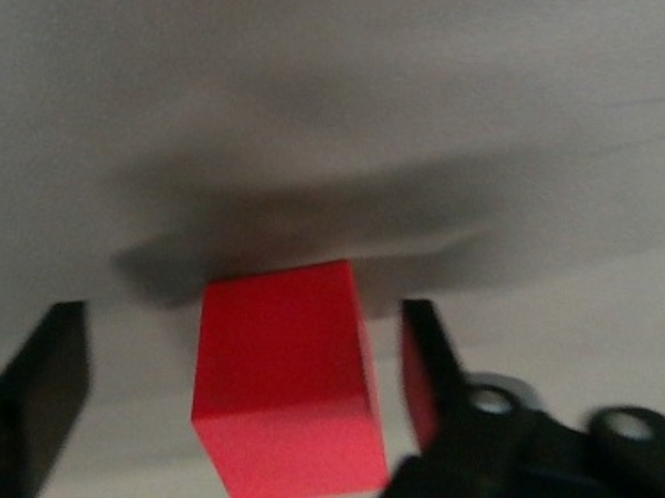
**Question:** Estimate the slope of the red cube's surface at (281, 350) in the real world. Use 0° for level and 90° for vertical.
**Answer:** 82°

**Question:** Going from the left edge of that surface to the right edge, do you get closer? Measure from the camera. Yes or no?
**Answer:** yes

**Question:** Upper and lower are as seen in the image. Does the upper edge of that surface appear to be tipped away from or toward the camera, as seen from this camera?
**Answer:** away

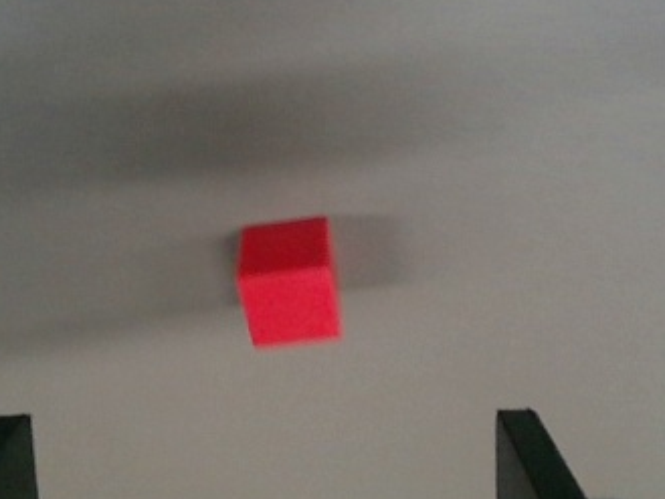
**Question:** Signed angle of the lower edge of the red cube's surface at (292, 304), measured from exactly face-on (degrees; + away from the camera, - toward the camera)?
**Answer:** 35

